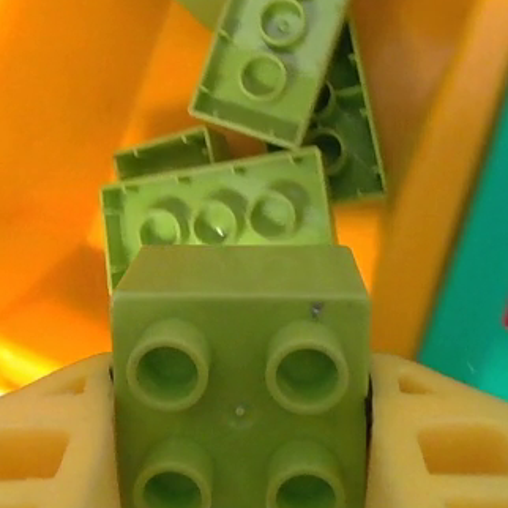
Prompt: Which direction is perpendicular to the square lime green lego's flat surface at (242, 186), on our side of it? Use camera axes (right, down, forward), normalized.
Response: [-0.24, 0.14, -0.96]

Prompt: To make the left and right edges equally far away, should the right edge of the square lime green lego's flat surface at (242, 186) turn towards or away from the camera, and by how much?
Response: Turn it 15 degrees away from the camera.

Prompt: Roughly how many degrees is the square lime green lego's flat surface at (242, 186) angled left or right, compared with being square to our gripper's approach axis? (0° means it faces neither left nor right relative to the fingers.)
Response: 17 degrees left.

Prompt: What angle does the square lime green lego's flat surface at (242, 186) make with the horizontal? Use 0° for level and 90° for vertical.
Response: 7 degrees.

